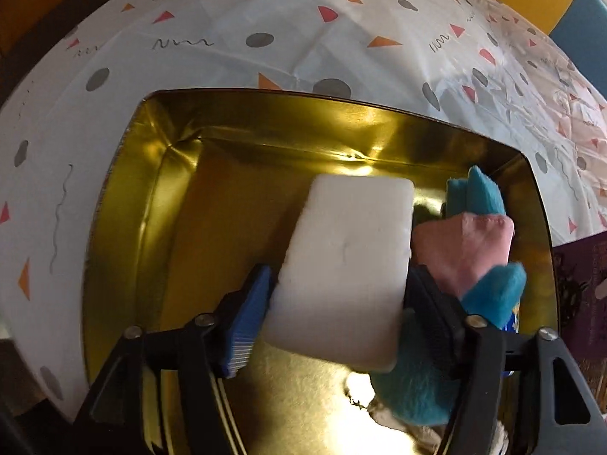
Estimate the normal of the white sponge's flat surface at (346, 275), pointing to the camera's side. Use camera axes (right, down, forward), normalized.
(-0.21, -0.51, -0.84)
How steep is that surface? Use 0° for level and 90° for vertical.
24 degrees.
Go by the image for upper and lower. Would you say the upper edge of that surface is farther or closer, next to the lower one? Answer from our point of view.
Farther.
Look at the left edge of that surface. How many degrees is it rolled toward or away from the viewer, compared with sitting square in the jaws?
6 degrees away.
